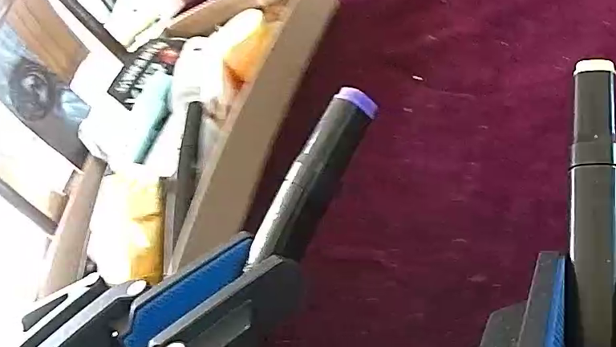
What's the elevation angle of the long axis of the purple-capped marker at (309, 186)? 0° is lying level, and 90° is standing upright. 6 deg.
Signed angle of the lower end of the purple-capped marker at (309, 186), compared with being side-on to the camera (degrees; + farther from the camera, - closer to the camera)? 0
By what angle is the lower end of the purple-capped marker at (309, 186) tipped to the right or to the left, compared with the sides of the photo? Left by 30 deg.
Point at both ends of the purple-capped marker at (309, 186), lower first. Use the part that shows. (259, 280) and (365, 94)
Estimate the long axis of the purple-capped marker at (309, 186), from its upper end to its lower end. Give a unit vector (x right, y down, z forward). x=-0.53, y=0.85, z=-0.02
